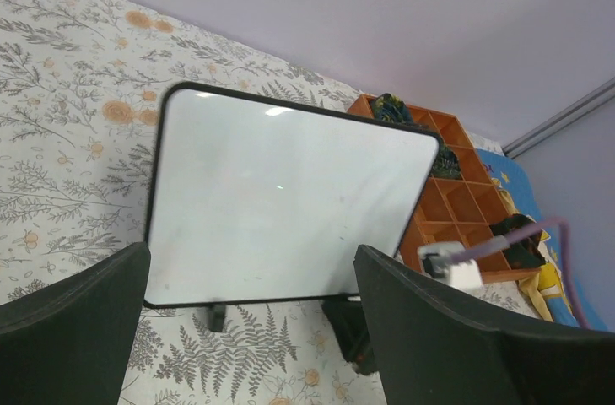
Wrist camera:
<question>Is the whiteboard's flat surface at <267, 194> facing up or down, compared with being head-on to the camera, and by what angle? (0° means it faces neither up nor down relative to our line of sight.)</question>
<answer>down by 30 degrees</answer>
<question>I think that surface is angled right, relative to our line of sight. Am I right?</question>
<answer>yep</answer>
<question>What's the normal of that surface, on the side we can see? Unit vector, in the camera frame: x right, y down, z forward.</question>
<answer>x=0.43, y=0.49, z=-0.76</answer>
